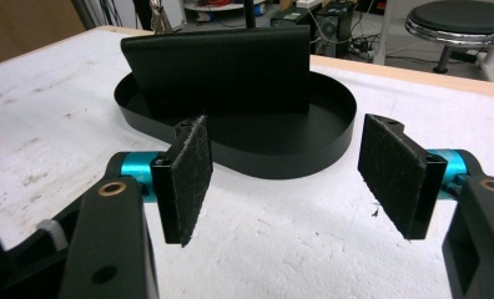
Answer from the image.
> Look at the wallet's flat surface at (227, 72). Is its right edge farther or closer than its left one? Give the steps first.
Normal (right, down, forward): (-0.09, 0.69, -0.71)
Result: Closer.
